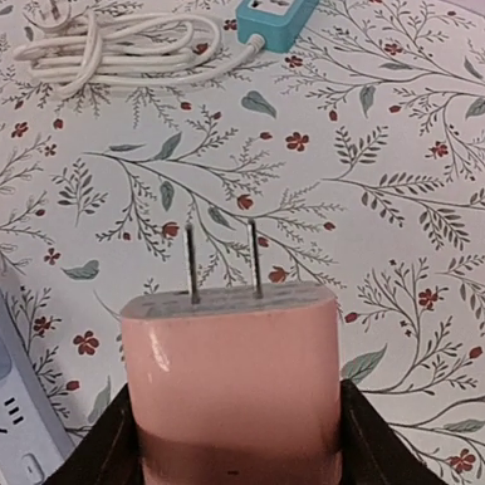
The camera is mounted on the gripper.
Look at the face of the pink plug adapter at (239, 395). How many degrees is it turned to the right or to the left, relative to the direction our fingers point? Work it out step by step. Normal (right, down, forward): (0.06, 0.02, -1.00)
Fingers: (-0.02, -0.54, 0.84)
Result: right by 3 degrees
